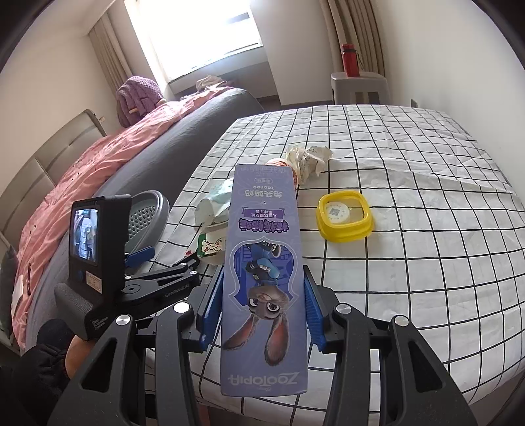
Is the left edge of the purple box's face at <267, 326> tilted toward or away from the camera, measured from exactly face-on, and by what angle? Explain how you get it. Normal (right, down, forward): [0.06, -0.60, -0.80]
Result: toward by 5°
